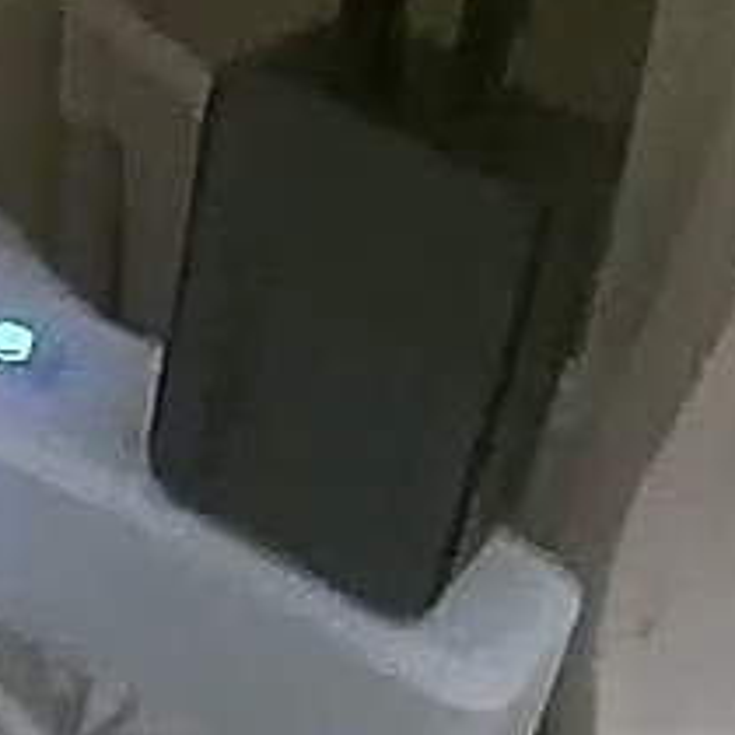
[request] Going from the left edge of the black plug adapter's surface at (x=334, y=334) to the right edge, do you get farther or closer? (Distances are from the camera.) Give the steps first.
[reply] Normal (right, down, forward): x=-0.34, y=0.38, z=-0.86
Result: closer
